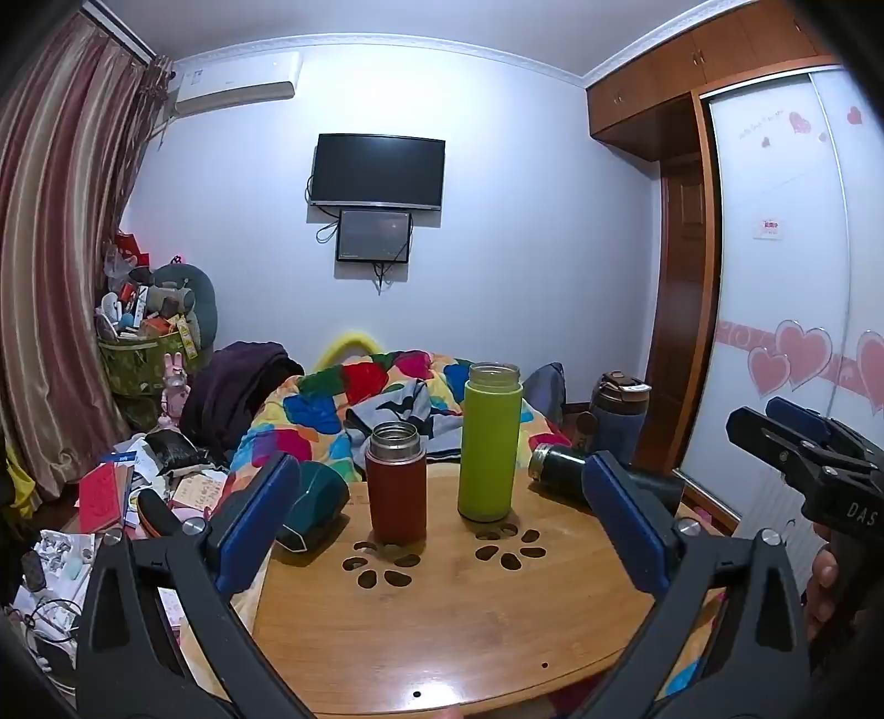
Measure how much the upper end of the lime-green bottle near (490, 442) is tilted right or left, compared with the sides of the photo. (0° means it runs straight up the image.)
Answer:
3 degrees right
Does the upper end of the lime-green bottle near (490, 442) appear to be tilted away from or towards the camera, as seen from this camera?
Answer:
towards the camera
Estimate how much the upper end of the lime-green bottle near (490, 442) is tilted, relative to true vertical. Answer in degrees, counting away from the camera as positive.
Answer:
0
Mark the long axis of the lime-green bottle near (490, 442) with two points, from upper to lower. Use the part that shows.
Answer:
(493, 363) and (485, 521)
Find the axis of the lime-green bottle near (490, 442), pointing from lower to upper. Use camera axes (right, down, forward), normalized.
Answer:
[-0.01, -0.98, -0.19]
